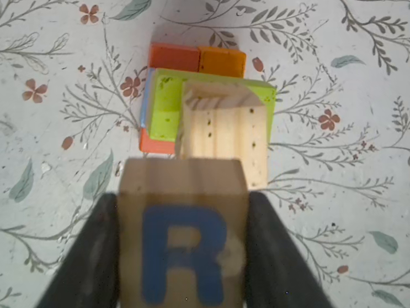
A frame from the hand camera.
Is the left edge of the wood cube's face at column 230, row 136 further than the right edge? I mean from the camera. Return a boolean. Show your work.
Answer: Normal (right, down, forward): [0.20, 0.41, -0.89]
Result: False
